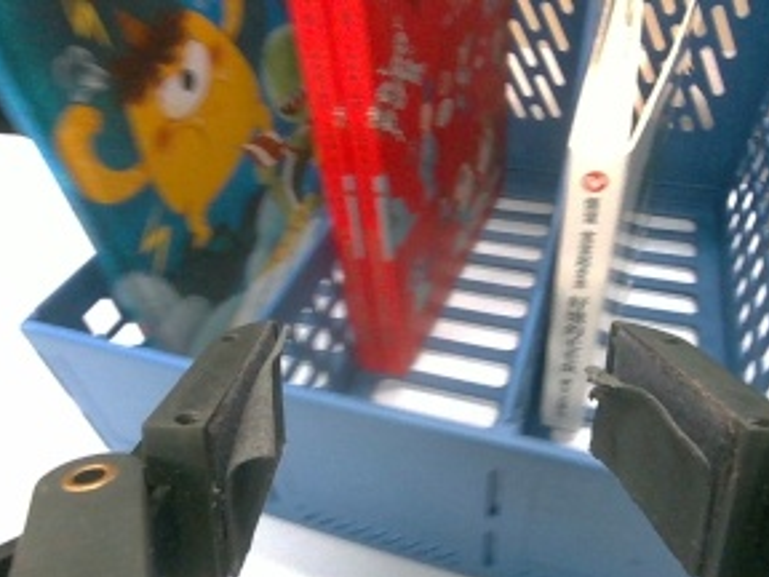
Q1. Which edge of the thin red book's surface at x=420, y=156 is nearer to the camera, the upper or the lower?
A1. The upper edge

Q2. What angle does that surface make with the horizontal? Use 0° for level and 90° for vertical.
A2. 89°

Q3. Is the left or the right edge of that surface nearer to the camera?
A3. The left edge

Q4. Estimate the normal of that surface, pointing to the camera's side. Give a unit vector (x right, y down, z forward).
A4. [0.91, 0.19, -0.37]

